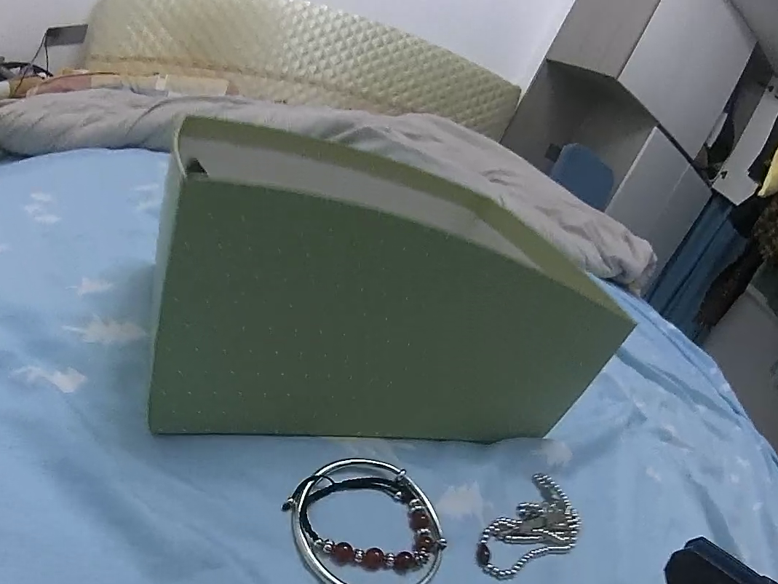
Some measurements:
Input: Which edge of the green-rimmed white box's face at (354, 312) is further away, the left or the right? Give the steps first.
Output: Normal (right, down, forward): (0.37, 0.47, -0.80)
Result: right
